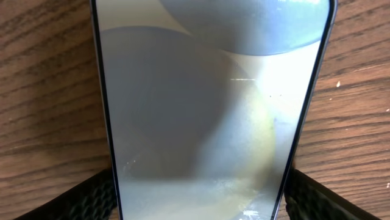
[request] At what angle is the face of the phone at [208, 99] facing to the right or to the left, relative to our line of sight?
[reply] 4 deg right
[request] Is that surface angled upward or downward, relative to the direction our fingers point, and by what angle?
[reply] 4 deg up
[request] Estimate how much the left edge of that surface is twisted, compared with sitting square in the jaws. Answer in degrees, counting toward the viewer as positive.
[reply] 0
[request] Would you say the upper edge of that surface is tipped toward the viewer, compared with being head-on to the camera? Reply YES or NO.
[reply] YES
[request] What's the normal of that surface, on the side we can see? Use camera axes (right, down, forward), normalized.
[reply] x=0.00, y=0.38, z=-0.93
